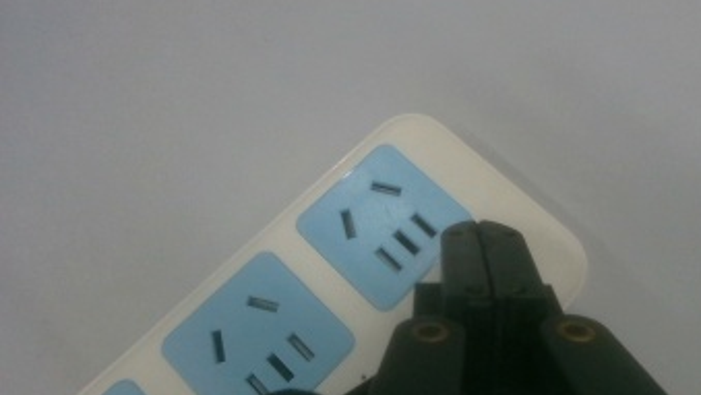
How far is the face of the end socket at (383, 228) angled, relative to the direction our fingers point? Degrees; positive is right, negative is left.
2
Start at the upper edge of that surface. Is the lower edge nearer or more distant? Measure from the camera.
nearer
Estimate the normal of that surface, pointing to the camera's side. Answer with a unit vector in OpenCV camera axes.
[-0.14, -0.39, -0.91]
